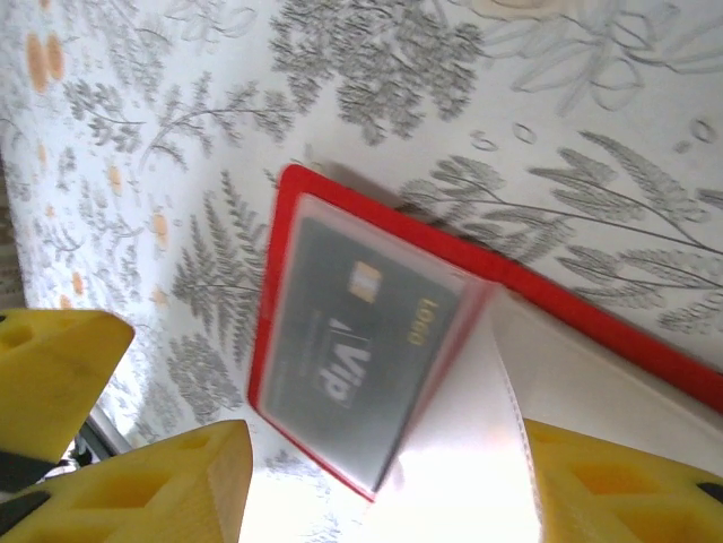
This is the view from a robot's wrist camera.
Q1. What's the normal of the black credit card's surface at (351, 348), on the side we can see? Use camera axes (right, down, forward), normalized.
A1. (-0.55, 0.27, -0.79)

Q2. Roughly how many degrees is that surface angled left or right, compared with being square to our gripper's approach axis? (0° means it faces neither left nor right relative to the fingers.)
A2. 34 degrees left.

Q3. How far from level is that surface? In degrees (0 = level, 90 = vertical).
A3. 8 degrees.

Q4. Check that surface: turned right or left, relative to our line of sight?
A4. Left.

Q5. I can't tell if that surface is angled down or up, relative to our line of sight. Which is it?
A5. Down.

